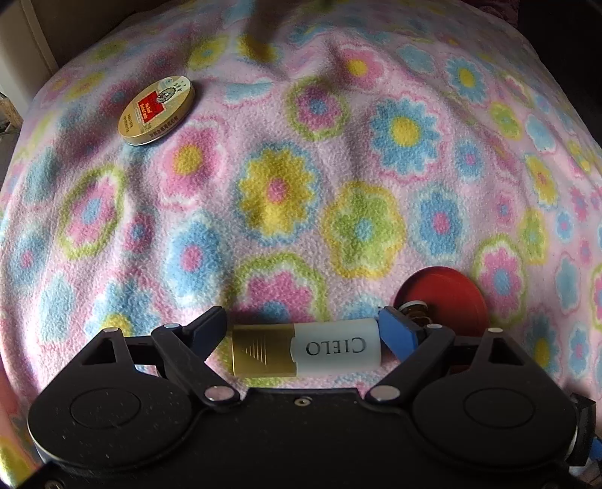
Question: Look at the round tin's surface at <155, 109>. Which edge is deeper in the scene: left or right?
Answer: left

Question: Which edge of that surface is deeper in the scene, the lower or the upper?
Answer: upper

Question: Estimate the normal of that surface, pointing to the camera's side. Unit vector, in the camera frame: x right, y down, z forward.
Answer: (-0.13, -0.33, -0.93)

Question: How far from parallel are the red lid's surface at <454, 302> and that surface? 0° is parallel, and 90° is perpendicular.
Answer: 3 deg

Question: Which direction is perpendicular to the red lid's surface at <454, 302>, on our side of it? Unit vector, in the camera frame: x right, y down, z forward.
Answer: (-0.12, -0.28, -0.95)

